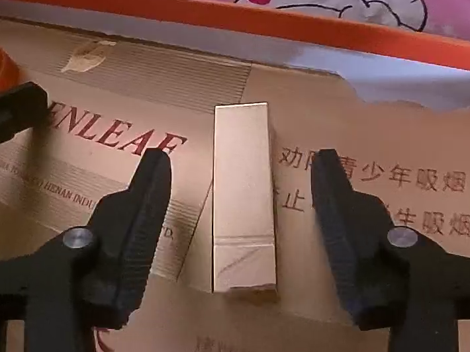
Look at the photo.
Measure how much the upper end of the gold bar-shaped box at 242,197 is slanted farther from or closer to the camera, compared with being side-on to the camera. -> Farther by 16 deg.
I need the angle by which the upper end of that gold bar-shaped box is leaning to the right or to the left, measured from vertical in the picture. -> 0 deg.
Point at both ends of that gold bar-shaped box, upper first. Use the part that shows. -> 241,103 and 243,291
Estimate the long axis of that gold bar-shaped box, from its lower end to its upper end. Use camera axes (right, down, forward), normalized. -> (0.00, -0.95, 0.32)
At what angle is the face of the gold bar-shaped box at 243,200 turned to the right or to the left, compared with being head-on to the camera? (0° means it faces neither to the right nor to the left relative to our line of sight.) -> Left by 7 deg.
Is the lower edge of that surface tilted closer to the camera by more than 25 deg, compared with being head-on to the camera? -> No.
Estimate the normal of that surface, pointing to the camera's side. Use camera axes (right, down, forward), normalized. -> (-0.14, -0.31, -0.94)
